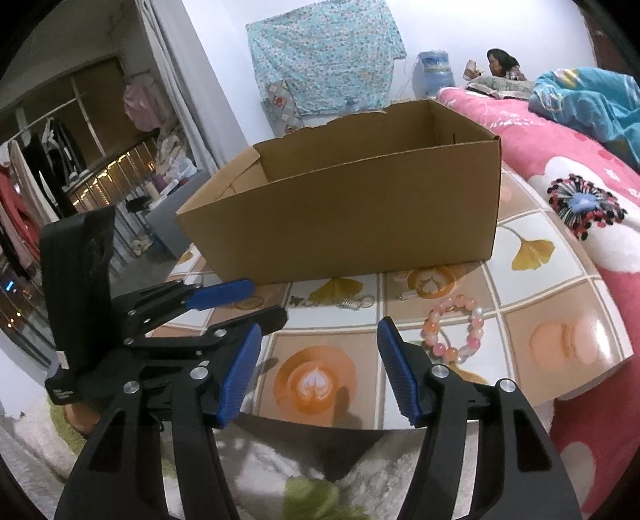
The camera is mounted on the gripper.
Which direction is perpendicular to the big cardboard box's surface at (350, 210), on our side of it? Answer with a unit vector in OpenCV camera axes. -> x=-0.16, y=0.72, z=-0.67
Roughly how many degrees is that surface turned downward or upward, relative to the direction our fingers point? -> Downward by 34 deg
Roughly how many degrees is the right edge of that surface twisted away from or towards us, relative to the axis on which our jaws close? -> Towards us by 10 deg
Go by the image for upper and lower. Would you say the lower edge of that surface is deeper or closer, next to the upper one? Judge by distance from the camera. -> Deeper
